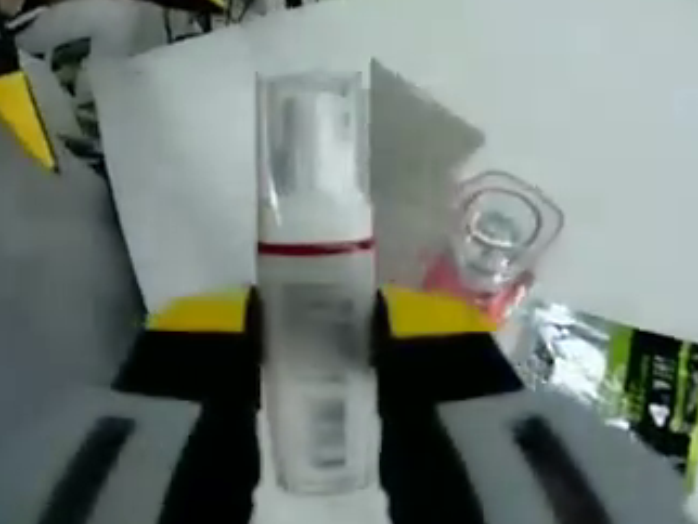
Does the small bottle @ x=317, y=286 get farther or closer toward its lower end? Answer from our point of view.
farther
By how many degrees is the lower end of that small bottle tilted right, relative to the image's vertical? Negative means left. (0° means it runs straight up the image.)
3
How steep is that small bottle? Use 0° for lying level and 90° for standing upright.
49°
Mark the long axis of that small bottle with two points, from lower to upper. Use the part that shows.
x=329, y=493 and x=307, y=74
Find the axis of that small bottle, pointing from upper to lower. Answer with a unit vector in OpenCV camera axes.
(0.04, 0.97, 0.25)
